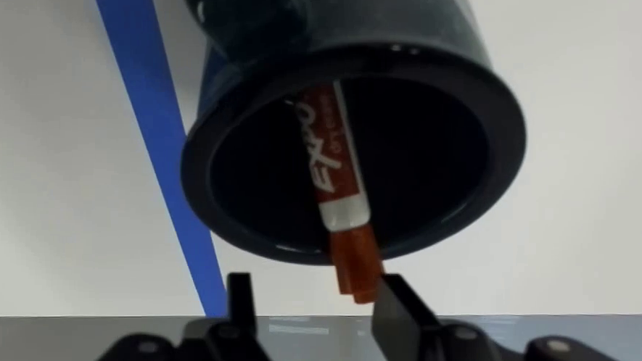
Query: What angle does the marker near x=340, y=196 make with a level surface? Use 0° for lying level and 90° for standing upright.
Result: 45°
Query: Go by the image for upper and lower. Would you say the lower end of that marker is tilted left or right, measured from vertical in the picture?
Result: right
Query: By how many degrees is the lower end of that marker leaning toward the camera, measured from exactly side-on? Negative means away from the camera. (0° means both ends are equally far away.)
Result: -5
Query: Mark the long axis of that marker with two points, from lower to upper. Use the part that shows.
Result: x=366, y=304 and x=314, y=86
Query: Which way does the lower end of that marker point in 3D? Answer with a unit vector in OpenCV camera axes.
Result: x=0.24, y=0.97, z=0.05
